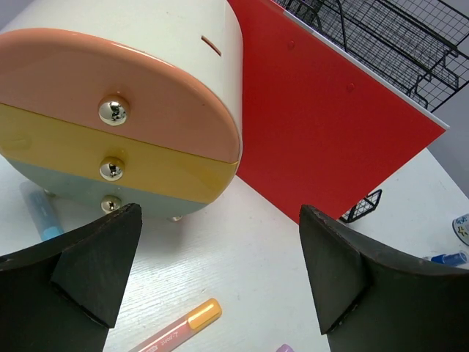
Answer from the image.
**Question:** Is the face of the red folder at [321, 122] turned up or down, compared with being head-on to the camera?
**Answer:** Down.

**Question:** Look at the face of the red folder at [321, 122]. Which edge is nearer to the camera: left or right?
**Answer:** Right.

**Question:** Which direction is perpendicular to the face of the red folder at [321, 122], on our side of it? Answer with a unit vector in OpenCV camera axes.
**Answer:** [-0.41, 0.52, -0.75]

